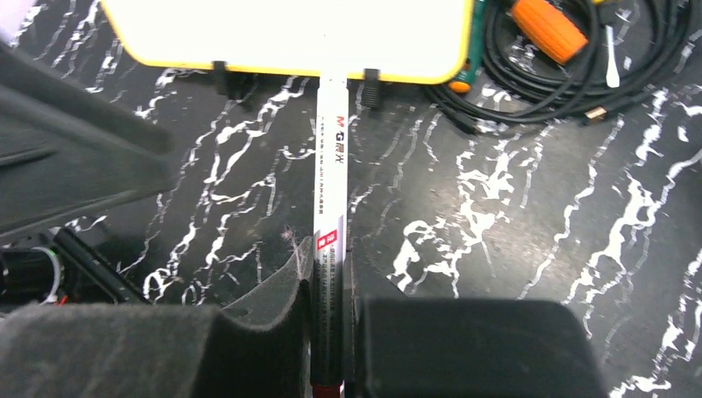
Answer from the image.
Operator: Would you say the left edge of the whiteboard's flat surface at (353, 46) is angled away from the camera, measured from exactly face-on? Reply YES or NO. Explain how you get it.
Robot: Normal (right, down, forward): x=-0.34, y=0.64, z=-0.69
Result: YES
